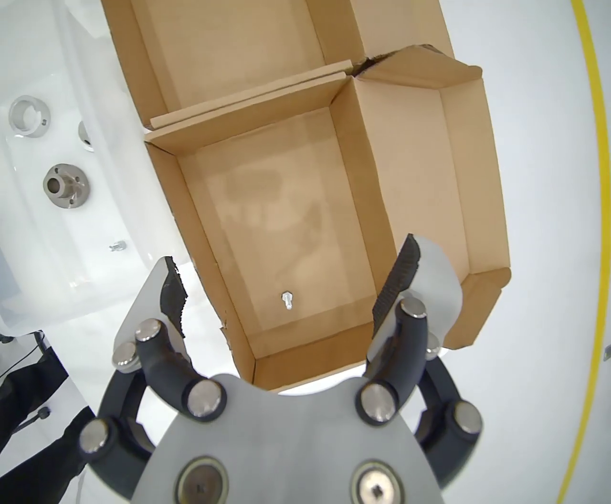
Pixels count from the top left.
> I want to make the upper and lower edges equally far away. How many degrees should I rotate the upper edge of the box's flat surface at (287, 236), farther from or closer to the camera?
Turn it 8 degrees farther from the camera
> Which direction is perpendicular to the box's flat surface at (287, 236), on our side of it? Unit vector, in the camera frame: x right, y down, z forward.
x=0.11, y=0.20, z=-0.97
